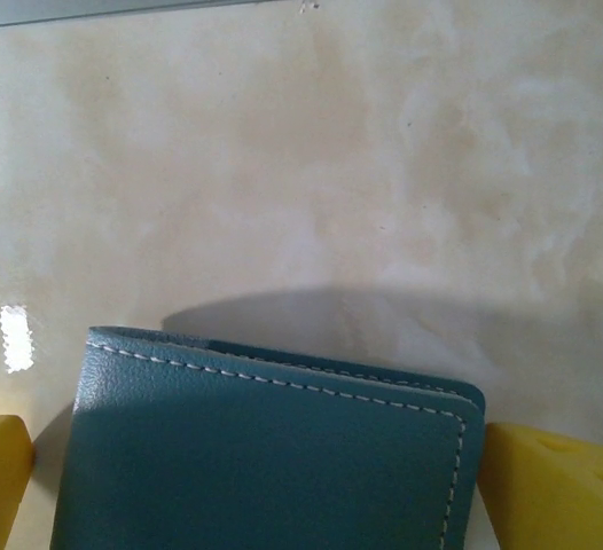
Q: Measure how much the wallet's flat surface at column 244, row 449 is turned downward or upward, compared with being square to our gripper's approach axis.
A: 26° up
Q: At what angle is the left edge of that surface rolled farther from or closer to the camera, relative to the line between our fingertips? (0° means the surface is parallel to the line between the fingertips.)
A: 3° farther
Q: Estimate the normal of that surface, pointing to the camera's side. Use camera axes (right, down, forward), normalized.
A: x=0.06, y=-0.01, z=-1.00
